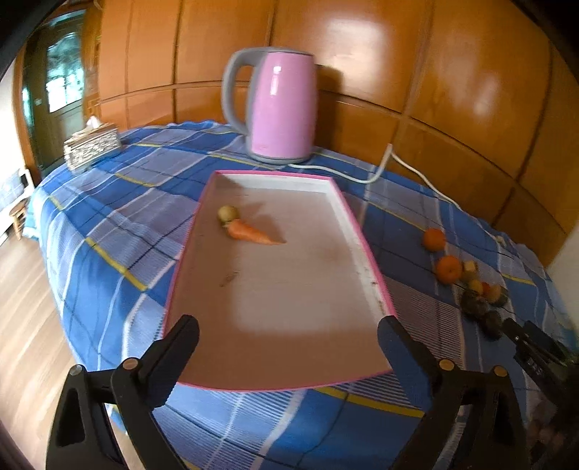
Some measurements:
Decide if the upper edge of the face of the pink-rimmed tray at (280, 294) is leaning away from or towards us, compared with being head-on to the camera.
away
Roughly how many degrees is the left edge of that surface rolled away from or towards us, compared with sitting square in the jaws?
towards by 6°
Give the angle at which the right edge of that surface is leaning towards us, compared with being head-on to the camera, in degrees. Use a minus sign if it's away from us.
-7
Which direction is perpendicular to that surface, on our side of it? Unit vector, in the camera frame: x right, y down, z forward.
x=0.13, y=-0.75, z=-0.65
